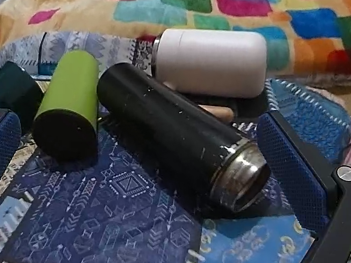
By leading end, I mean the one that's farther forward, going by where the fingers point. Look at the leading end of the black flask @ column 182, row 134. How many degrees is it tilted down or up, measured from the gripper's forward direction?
3° up

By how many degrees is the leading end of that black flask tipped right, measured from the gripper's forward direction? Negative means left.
-33

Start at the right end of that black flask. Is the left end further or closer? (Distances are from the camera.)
further

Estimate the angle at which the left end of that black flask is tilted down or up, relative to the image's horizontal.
36° up

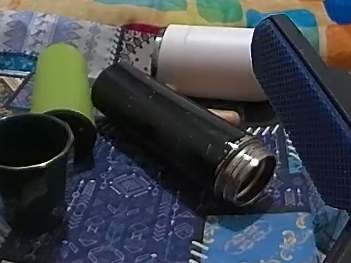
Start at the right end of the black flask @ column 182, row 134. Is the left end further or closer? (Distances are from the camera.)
further

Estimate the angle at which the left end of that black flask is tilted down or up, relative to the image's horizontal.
35° up

